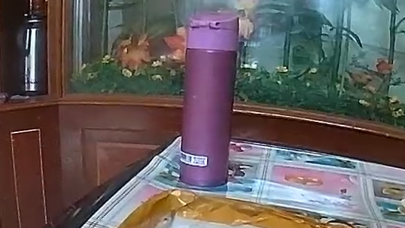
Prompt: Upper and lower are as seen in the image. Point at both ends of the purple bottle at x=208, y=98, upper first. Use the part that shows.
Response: x=215, y=10 and x=200, y=187

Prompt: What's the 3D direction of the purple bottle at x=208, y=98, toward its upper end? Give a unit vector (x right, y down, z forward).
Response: [0.09, -0.99, -0.14]

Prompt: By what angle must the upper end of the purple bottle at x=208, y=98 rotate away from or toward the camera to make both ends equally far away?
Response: turn it 7° away from the camera

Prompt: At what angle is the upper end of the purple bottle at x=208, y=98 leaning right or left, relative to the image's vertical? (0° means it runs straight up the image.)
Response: 5° right

